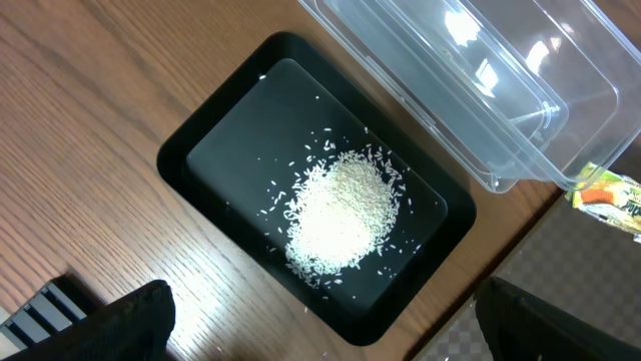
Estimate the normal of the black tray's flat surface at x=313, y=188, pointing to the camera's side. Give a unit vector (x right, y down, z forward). (0.10, -0.05, -0.99)
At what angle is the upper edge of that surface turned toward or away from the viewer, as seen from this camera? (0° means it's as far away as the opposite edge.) 1 deg away from the viewer
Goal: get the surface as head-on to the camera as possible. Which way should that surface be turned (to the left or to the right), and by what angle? turn it 4 deg to the left
